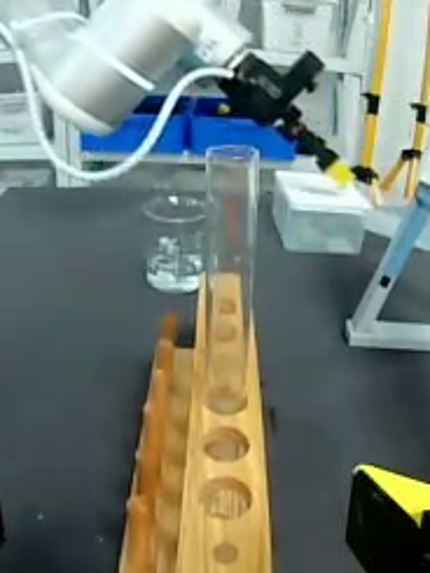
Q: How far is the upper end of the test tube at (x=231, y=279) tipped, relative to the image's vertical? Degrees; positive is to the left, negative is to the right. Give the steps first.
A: Ends: upper (x=233, y=145); lower (x=226, y=413)
Result: -1
